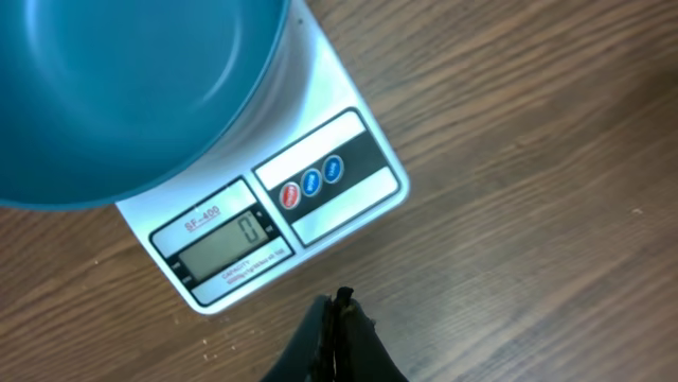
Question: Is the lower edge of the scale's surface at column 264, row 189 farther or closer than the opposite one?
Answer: Farther

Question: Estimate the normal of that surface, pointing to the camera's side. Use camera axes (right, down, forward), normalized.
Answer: x=0.03, y=0.18, z=-0.98

